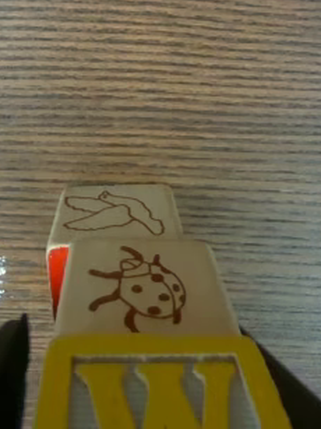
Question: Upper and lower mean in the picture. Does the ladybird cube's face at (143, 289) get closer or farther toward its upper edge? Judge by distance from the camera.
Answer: Farther.

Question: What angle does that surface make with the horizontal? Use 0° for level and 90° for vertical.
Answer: 86 deg.

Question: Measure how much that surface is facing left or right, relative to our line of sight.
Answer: Right by 6 deg.

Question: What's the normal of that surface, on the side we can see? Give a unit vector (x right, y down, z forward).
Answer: x=0.09, y=-0.85, z=-0.53

